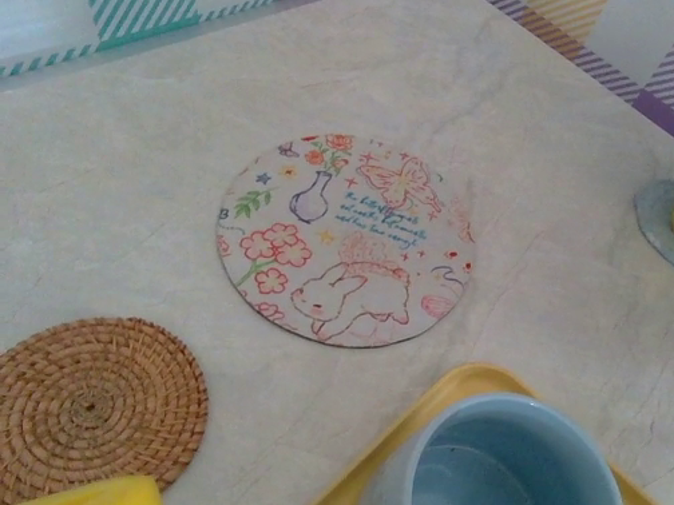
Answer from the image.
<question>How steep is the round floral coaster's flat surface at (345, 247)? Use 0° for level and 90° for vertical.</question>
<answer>0 deg</answer>
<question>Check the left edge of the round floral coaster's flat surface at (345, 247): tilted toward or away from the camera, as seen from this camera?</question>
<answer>Toward</answer>
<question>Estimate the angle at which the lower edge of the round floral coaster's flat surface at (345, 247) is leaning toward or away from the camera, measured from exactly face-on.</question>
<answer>Toward by 38 deg</answer>
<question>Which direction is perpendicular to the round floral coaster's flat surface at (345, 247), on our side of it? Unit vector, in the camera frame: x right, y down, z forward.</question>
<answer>(0.12, -0.61, -0.79)</answer>
